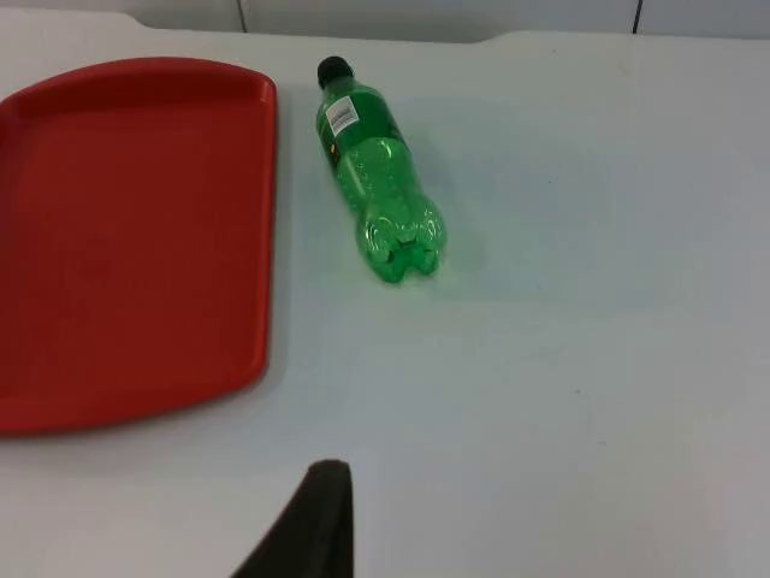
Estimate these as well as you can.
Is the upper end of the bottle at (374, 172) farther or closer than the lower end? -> farther
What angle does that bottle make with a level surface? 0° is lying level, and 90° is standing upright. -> 7°
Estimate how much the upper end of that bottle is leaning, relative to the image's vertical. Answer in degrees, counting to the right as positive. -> -23
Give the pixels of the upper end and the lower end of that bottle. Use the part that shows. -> (326, 58) and (420, 277)
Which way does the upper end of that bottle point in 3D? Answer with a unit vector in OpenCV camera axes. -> (-0.30, -0.78, 0.55)
